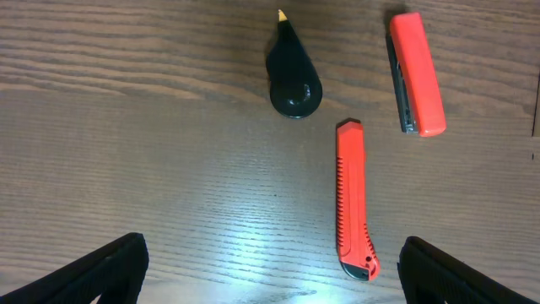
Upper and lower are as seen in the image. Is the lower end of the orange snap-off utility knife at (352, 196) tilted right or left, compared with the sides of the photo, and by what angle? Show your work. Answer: Ends: lower (354, 279); upper (349, 121)
Result: right by 2 deg
